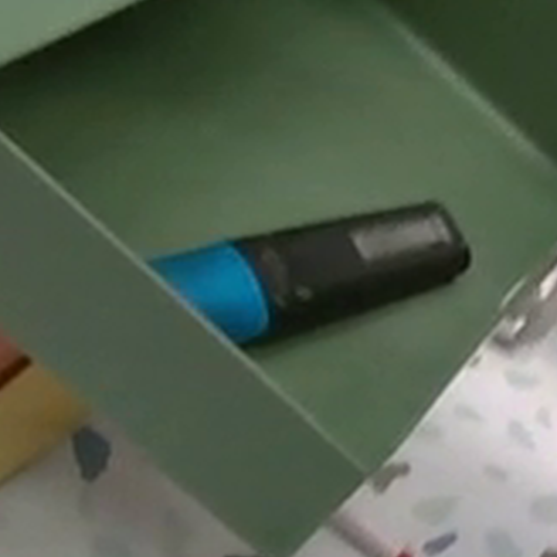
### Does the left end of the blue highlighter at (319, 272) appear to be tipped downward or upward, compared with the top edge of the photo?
Downward

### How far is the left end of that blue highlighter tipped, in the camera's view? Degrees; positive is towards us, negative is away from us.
37

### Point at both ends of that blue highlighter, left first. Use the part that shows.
(164, 311) and (466, 235)

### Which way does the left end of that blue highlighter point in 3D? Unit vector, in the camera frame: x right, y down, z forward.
(-0.79, 0.21, -0.57)

